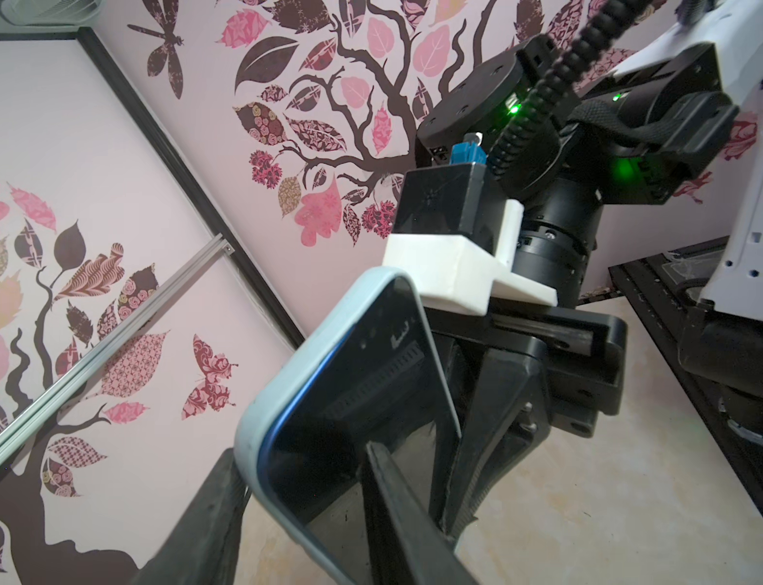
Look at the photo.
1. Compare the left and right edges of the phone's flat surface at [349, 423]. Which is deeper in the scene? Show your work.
Normal (right, down, forward): [0.80, 0.15, -0.58]
Result: Right
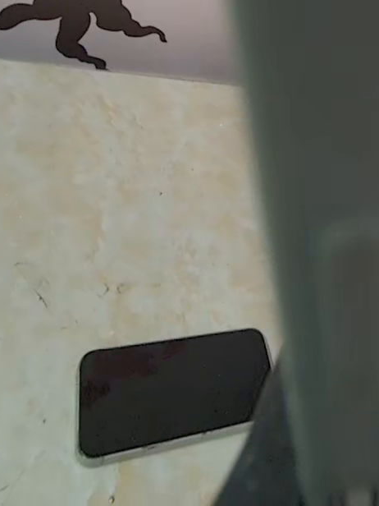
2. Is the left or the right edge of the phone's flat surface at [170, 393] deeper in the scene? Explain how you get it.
Normal (right, down, forward): [0.24, -0.64, -0.73]
Result: Right
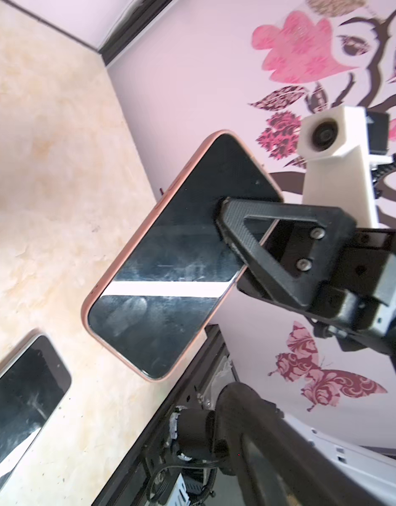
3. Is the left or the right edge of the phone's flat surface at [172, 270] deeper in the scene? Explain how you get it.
Normal (right, down, forward): [0.60, 0.14, -0.78]
Result: Right
